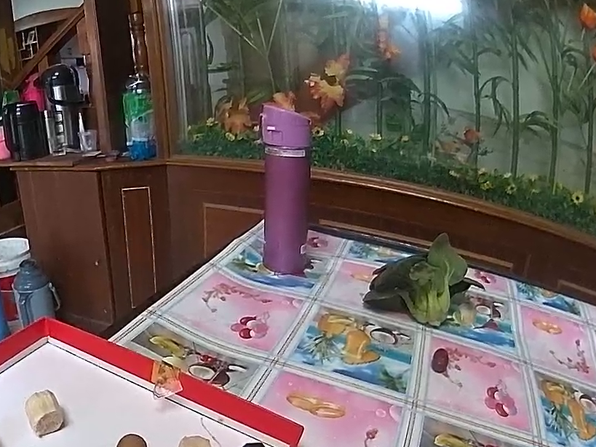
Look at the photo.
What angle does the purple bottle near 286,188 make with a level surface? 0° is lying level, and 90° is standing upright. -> 85°
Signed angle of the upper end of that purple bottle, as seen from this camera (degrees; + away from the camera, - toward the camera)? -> -14
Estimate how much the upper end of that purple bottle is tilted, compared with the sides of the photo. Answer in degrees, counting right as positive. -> 0
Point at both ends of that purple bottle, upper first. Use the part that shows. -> 283,103 and 284,274
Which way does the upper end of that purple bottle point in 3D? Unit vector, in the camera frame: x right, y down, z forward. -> x=0.05, y=-0.95, z=-0.31
